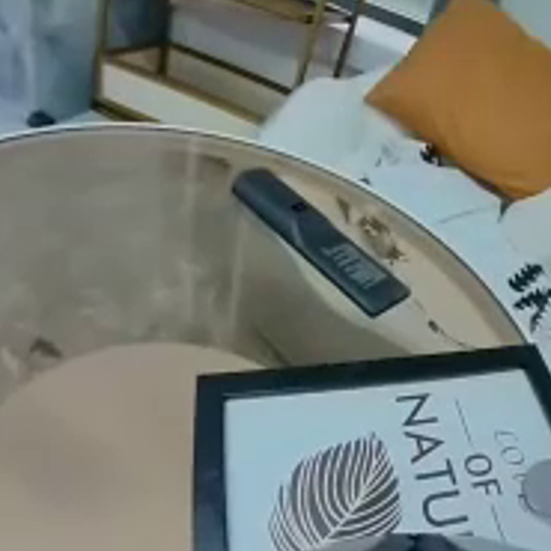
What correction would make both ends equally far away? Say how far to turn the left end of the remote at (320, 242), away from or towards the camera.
Turn it towards the camera by 27°.
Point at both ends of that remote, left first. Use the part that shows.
(240, 173) and (397, 310)
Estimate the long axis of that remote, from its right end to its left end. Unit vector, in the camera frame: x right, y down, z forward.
x=-0.64, y=-0.62, z=0.45
